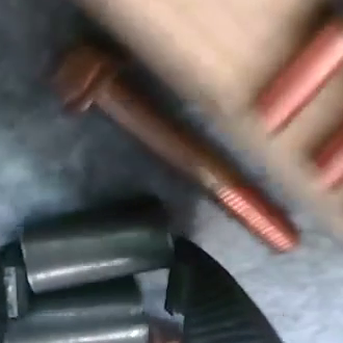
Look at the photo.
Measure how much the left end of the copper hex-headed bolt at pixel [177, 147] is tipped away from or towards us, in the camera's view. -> Towards by 26°
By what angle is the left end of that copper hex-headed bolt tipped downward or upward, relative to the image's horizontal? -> Up by 39°
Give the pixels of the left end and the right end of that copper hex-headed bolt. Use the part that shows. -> [65, 58] and [297, 243]
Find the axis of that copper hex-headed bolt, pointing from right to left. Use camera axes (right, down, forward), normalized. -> (-0.71, -0.56, -0.43)
